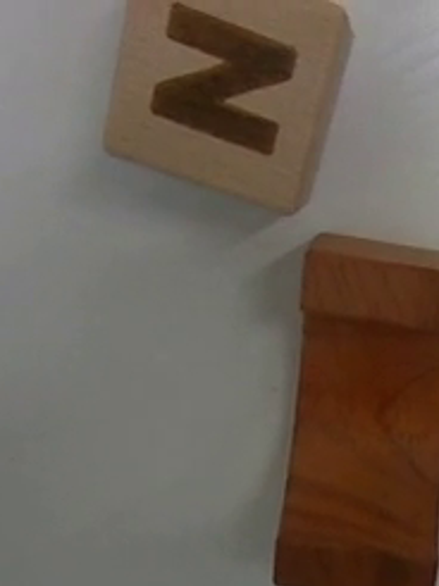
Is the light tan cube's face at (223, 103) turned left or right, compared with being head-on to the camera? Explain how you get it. Normal (right, down, forward): (-0.18, 0.14, -0.97)
Result: Left
